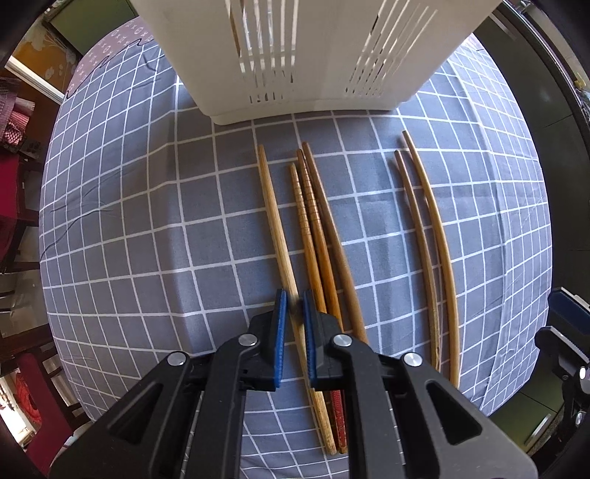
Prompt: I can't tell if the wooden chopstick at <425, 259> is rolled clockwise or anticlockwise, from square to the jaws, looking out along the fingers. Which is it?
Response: Anticlockwise

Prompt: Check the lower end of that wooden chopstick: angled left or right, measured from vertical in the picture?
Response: Right

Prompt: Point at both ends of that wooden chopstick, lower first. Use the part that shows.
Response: <435, 372> and <395, 150>

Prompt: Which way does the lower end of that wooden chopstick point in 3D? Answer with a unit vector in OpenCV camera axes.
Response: (0.26, 0.97, -0.02)

